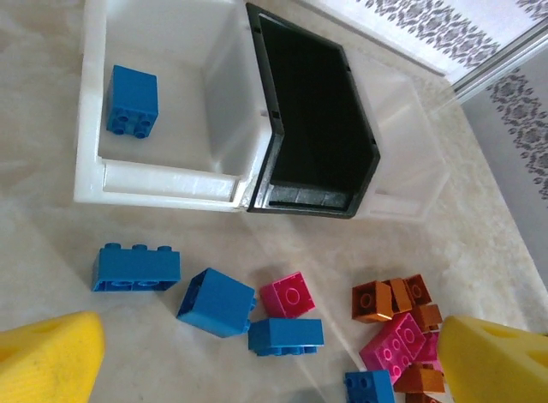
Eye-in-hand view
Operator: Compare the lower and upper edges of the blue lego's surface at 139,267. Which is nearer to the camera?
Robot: Lower.
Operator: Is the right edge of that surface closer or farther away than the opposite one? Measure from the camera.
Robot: Farther away.
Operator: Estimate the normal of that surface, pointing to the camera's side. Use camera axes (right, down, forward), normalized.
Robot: x=0.53, y=-0.39, z=-0.75
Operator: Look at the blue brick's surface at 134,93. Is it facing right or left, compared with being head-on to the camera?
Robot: Right.
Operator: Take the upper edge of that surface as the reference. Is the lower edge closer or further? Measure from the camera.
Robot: Closer.
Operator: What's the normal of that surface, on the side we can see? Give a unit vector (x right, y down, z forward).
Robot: x=0.52, y=-0.40, z=-0.75
